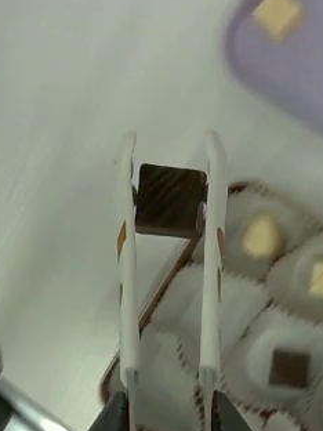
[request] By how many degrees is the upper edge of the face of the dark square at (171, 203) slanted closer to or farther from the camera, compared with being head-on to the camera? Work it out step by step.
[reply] Normal (right, down, forward): x=0.02, y=-0.34, z=-0.94
Result: farther by 21°
